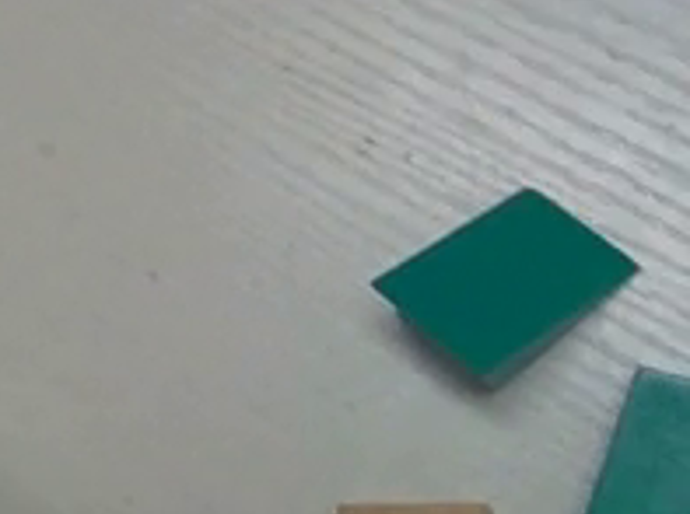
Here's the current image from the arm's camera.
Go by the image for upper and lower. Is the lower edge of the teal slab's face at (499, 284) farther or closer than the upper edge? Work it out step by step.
Normal (right, down, forward): [0.36, -0.61, -0.71]
Result: closer
